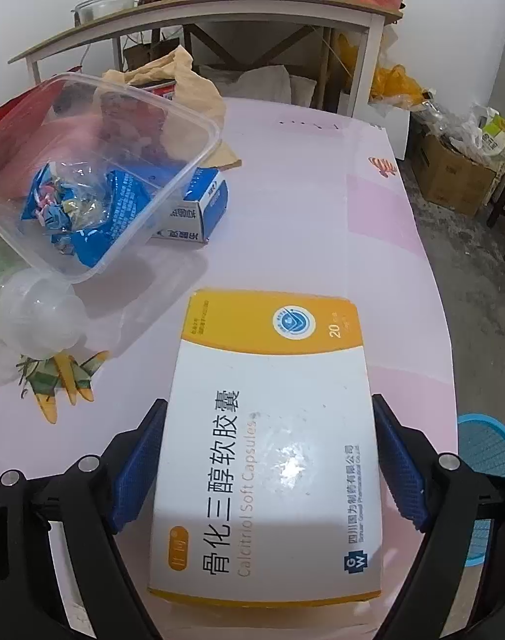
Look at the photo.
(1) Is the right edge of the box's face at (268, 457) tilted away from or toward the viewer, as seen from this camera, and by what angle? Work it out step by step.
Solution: Normal (right, down, forward): (0.04, -0.64, -0.77)
Result: 5° away.
